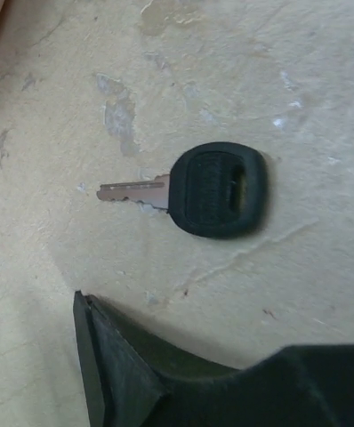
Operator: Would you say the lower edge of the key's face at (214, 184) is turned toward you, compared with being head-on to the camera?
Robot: Yes
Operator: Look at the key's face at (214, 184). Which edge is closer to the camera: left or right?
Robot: Right
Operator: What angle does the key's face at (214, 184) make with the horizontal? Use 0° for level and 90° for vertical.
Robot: 8 degrees
